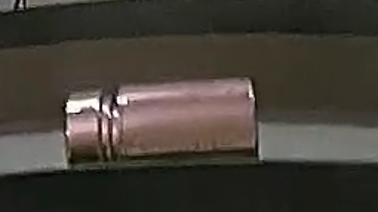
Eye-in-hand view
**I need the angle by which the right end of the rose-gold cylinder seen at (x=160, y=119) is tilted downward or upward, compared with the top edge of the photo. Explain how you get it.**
Ends: right (x=256, y=111); left (x=64, y=131)
Result: 6 degrees upward.

